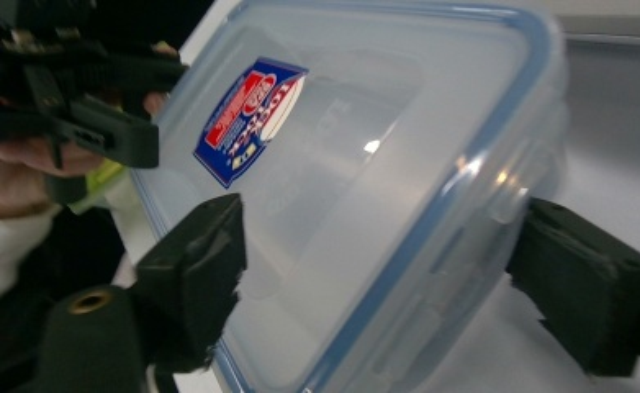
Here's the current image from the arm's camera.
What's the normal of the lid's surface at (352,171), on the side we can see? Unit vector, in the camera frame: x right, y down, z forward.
x=-0.60, y=-0.39, z=-0.70
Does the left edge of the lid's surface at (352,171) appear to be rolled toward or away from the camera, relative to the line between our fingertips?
Away from the camera
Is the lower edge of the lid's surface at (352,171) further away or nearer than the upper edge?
Nearer
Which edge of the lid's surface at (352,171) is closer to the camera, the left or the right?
The right edge
